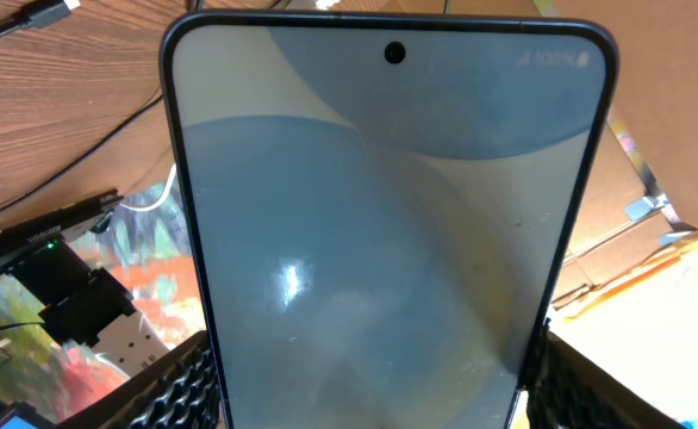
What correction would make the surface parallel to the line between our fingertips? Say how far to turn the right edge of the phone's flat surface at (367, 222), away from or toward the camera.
Turn it 1 deg away from the camera
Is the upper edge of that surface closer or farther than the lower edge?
Closer
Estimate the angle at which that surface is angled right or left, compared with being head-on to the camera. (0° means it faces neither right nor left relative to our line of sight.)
0 deg
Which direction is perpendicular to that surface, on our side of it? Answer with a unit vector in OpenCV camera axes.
x=-0.04, y=0.40, z=-0.92
